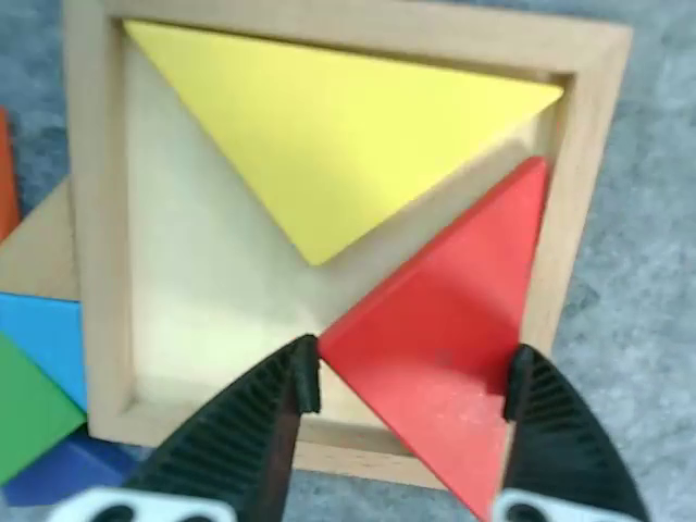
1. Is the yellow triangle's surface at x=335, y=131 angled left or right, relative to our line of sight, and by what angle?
left by 9°
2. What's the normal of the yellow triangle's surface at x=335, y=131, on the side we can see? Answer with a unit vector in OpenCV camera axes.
(-0.13, 0.27, -0.95)
